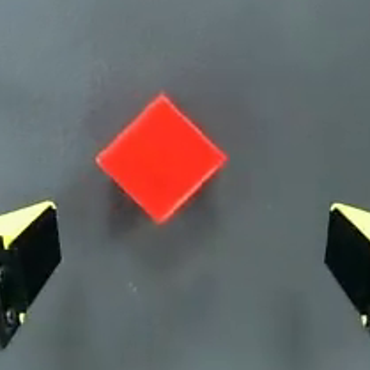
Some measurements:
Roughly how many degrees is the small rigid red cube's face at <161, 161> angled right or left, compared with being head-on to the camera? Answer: 0°
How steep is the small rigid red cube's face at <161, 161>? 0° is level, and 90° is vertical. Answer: 2°
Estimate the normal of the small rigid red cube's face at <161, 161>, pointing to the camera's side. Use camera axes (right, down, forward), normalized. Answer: x=0.07, y=0.16, z=-0.98
